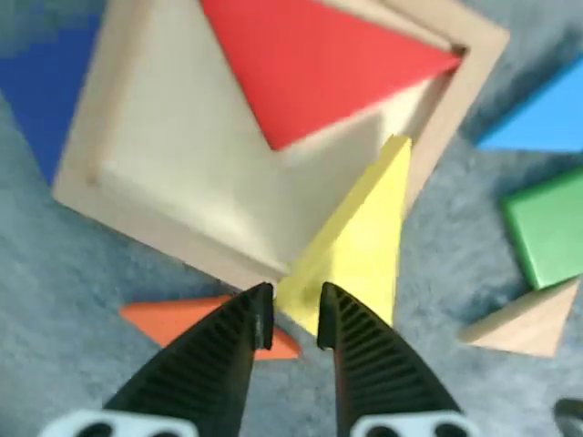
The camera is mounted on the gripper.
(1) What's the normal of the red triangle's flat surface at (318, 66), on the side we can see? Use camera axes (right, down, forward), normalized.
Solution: x=-0.10, y=0.26, z=-0.96
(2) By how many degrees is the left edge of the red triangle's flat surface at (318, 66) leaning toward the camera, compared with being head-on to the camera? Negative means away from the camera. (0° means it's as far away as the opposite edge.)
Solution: -2
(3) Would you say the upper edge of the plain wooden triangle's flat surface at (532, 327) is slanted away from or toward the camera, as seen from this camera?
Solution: toward
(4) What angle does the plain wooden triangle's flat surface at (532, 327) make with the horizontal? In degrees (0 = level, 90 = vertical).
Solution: 1°
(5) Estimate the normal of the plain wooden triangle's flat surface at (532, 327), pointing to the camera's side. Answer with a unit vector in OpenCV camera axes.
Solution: x=-0.11, y=0.29, z=-0.95
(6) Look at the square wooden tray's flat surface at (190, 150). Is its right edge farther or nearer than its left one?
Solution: nearer
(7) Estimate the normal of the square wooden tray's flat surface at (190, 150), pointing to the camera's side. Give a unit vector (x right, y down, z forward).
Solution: x=-0.08, y=0.27, z=-0.96
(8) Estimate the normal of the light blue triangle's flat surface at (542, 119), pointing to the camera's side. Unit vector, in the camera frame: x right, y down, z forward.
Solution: x=-0.11, y=0.30, z=-0.95
